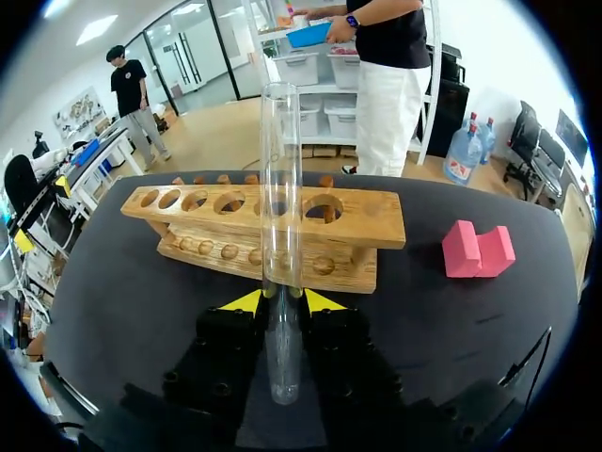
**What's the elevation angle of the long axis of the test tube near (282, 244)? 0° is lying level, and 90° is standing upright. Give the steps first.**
Ends: upper (281, 82); lower (286, 404)
Axis, lower to upper (right, down, forward): x=-0.02, y=-1.00, z=0.05
Up: x=-0.10, y=-0.58, z=-0.81
Result: 33°

